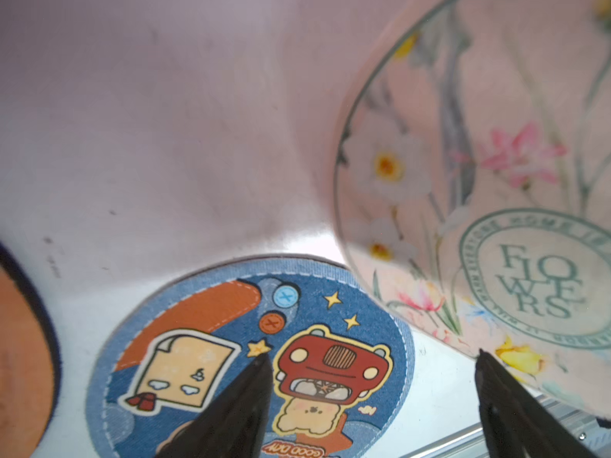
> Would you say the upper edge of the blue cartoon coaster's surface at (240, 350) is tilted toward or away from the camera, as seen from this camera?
toward
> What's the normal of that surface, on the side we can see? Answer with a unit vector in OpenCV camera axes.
x=0.05, y=0.36, z=-0.93
